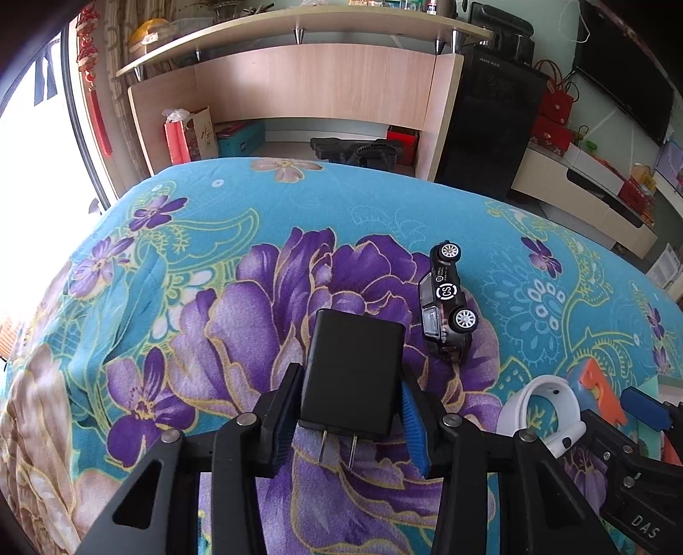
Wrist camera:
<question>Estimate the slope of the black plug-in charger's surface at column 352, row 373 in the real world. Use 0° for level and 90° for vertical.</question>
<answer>7 degrees</answer>
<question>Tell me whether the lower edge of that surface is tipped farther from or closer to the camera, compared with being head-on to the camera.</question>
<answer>Closer to the camera</answer>
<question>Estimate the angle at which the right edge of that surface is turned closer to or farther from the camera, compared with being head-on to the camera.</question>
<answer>3 degrees farther from the camera</answer>
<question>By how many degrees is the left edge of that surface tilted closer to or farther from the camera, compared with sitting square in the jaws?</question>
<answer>0 degrees</answer>
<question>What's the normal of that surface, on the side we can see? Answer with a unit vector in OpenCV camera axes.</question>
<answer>[0.00, -0.55, -0.84]</answer>
